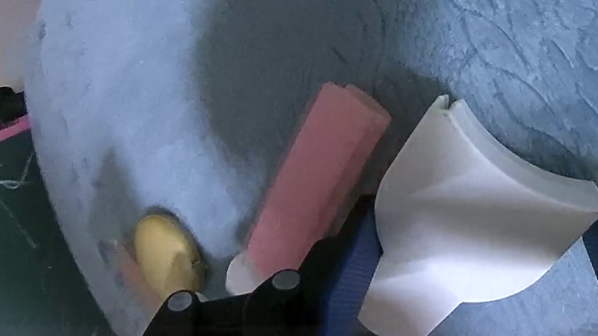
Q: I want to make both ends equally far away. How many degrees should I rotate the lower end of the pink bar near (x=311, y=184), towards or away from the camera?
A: turn it 34 deg towards the camera
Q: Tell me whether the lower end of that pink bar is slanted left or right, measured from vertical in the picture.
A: left
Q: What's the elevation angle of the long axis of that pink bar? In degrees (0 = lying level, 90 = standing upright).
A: 4 deg
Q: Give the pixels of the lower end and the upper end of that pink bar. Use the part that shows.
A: (x=263, y=276) and (x=364, y=93)
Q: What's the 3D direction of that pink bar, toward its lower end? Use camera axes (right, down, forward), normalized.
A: x=-0.43, y=0.75, z=0.50
